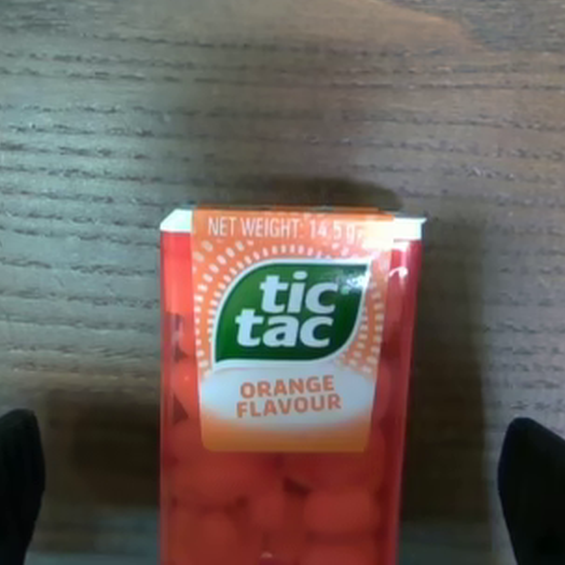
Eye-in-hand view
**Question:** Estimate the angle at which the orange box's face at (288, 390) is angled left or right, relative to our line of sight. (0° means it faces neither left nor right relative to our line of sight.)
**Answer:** right by 3 deg

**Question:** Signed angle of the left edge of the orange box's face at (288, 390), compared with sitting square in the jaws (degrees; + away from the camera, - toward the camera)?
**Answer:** -4

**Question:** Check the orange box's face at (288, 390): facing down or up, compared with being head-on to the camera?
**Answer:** down

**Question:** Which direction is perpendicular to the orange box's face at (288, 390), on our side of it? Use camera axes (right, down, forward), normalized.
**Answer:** [0.05, 0.22, -0.97]

